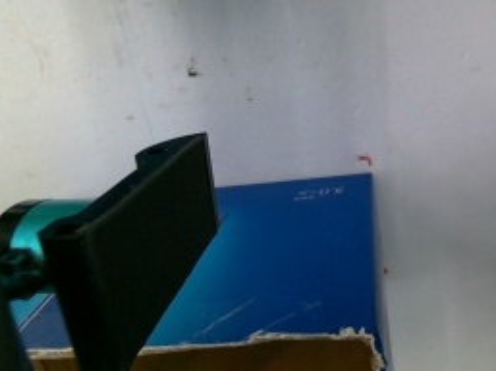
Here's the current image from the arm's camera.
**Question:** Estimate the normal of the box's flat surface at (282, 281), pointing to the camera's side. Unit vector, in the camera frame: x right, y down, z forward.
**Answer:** x=-0.19, y=-0.92, z=-0.35

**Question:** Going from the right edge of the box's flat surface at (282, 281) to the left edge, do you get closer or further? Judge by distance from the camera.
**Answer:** further

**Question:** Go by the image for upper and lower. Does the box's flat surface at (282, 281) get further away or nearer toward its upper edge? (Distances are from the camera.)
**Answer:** further away

